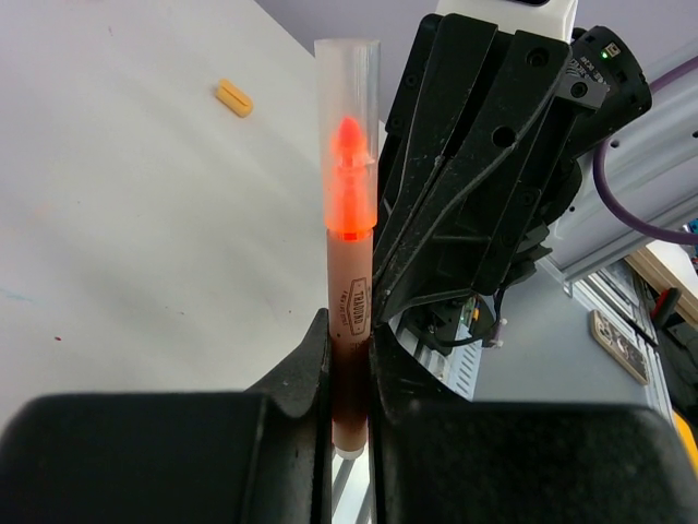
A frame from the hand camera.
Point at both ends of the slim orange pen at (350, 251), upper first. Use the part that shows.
(350, 39) and (350, 457)

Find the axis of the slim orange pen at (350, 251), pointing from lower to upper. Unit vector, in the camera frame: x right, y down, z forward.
x=0.00, y=-0.88, z=-0.47

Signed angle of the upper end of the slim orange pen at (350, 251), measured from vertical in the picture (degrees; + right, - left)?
0

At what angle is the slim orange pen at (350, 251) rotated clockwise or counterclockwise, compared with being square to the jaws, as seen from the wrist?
Clockwise by 1 degree

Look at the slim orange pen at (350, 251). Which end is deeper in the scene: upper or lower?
Lower

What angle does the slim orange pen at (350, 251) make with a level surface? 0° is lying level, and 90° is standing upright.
49 degrees

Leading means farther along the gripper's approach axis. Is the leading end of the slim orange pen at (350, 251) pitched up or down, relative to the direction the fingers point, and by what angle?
Up by 68 degrees

